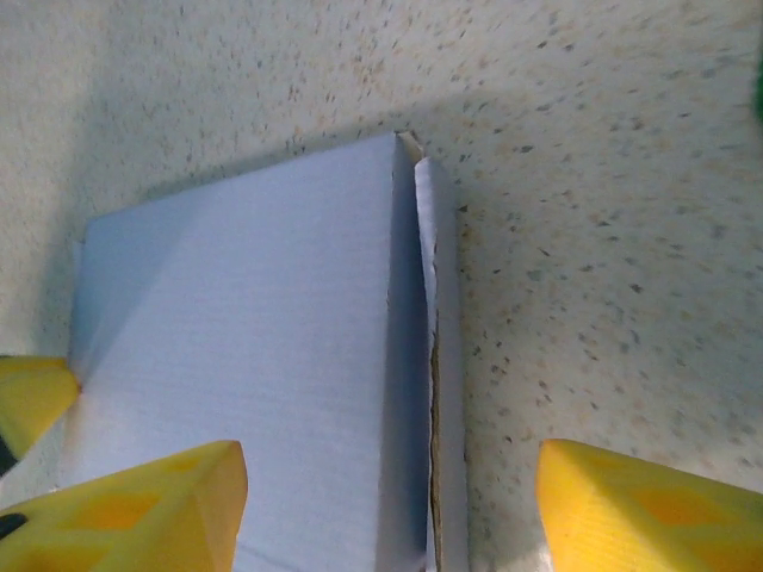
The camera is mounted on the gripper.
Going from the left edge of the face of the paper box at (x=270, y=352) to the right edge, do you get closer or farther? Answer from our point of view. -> closer
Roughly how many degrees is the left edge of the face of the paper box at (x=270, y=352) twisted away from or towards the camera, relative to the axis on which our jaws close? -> away from the camera by 34°
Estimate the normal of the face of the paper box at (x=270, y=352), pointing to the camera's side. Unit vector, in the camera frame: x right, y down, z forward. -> [-0.57, -0.13, -0.81]
